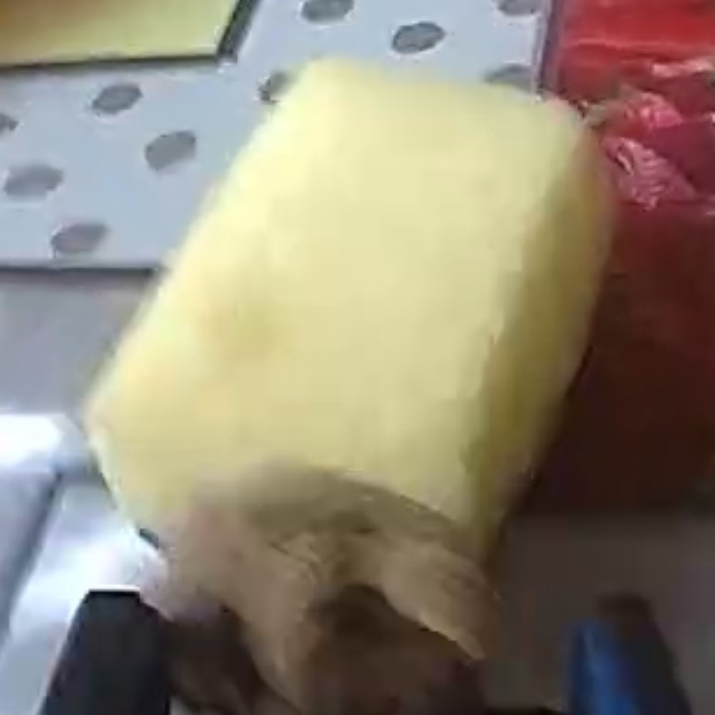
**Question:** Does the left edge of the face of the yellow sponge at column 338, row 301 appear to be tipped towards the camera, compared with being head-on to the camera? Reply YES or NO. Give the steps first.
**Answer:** Normal (right, down, forward): x=-0.23, y=-0.56, z=-0.80
Result: NO

